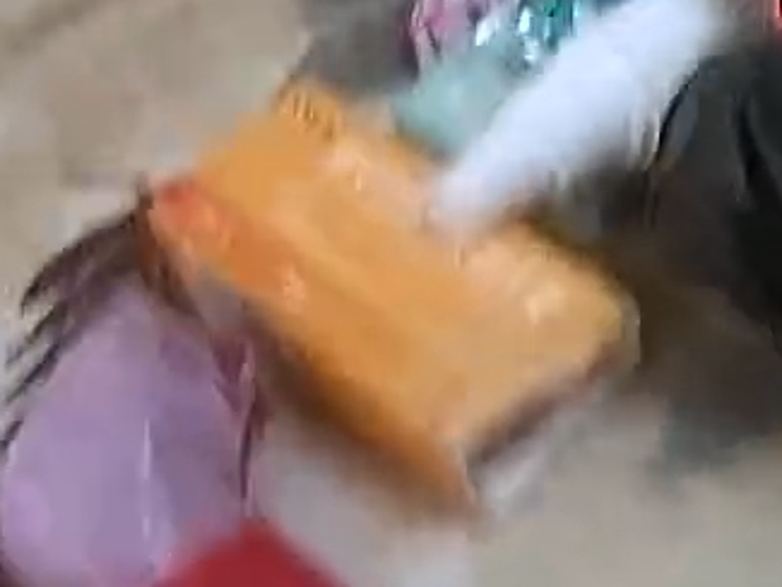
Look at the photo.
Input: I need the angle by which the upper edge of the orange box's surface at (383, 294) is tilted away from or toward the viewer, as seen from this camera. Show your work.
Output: Normal (right, down, forward): [-0.22, -0.69, -0.69]
Result: Away by 45°.
